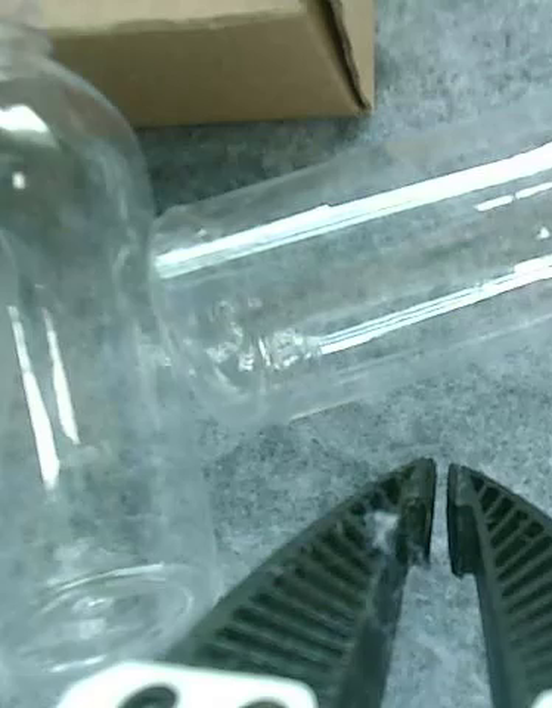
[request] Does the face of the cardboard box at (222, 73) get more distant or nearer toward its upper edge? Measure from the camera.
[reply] Nearer.
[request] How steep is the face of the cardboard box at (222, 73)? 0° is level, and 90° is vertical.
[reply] 84 deg.
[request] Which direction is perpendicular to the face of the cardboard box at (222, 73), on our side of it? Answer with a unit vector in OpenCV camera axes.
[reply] (0.05, 1.00, -0.06)
